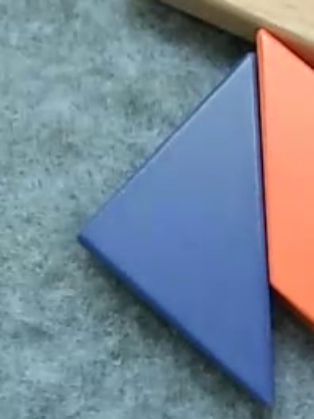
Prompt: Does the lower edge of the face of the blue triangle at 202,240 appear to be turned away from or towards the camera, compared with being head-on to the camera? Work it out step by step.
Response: Normal (right, down, forward): [-0.13, -0.32, -0.94]
Result: towards the camera

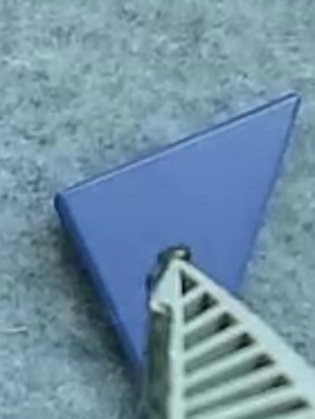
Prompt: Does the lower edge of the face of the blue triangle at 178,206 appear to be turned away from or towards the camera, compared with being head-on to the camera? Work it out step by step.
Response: Normal (right, down, forward): [0.17, -0.25, -0.95]
Result: towards the camera

